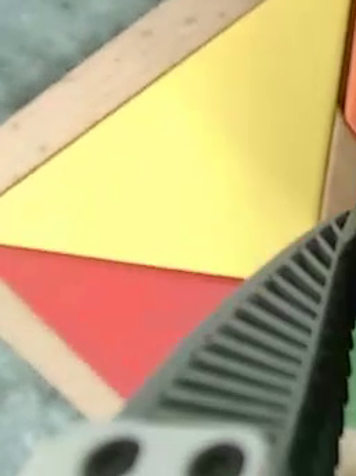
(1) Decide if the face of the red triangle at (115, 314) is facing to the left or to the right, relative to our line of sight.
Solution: to the left
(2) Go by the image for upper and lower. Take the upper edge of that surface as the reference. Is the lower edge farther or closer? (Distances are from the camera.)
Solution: farther
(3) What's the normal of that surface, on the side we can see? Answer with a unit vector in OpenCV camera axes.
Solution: x=-0.34, y=0.44, z=-0.83
